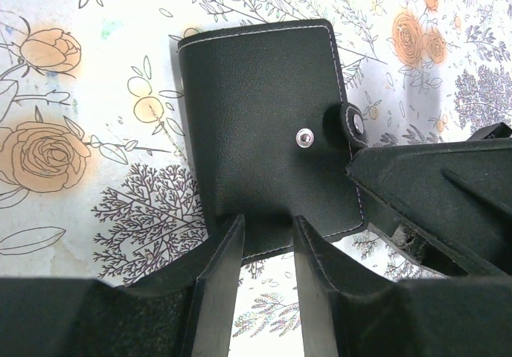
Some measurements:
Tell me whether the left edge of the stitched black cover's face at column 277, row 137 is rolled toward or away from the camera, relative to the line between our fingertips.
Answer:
toward
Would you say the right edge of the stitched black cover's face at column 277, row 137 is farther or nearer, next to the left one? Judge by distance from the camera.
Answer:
farther
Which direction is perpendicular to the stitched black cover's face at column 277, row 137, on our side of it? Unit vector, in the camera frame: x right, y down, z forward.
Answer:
[0.21, 0.03, -0.98]
